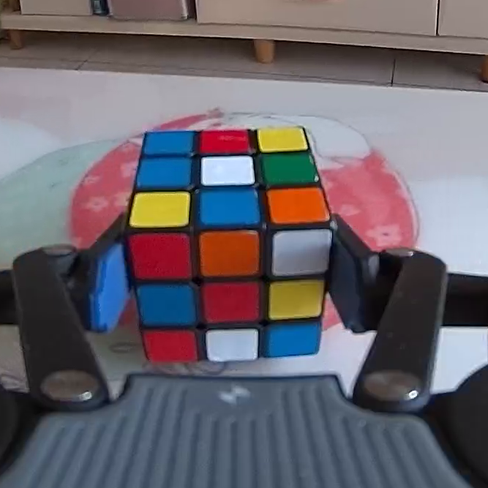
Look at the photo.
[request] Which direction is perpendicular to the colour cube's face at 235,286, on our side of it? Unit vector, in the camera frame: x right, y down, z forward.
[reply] (0.04, 0.57, -0.82)
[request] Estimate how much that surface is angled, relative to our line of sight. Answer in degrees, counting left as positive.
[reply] -2
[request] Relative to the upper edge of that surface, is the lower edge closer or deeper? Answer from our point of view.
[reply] deeper
